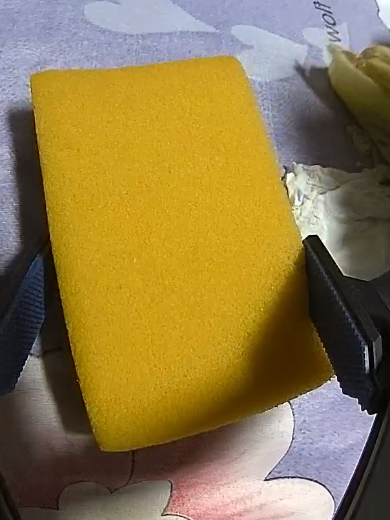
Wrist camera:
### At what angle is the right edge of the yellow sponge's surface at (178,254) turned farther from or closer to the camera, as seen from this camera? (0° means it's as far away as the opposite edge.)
12 deg farther from the camera.

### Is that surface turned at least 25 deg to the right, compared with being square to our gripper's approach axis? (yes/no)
No.

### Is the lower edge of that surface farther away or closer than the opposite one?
Closer.

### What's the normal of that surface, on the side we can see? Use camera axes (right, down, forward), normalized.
x=0.24, y=-0.16, z=-0.96

